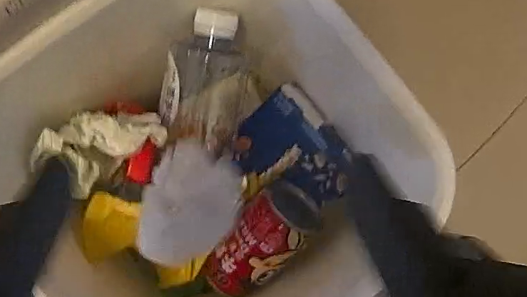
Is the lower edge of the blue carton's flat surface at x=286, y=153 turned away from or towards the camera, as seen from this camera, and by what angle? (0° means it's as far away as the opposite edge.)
12° away from the camera
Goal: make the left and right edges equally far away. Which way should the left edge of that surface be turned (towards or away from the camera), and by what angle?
turn it 26° towards the camera
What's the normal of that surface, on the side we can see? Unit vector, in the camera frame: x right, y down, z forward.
(-0.47, 0.18, -0.86)
